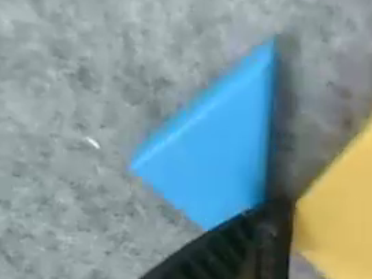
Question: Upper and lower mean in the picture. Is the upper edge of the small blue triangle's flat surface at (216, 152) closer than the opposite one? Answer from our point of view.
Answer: Yep

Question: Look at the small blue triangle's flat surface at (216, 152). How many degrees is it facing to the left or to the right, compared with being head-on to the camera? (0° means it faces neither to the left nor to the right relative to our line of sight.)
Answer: Left by 11°

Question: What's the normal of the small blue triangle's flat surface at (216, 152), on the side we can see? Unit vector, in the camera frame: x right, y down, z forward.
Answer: x=-0.20, y=0.53, z=-0.82

